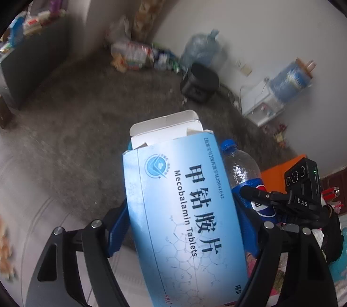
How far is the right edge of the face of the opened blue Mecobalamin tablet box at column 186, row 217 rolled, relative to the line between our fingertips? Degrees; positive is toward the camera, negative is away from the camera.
7
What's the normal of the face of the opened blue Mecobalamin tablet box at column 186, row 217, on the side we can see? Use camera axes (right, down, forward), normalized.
[-0.15, -0.37, -0.92]
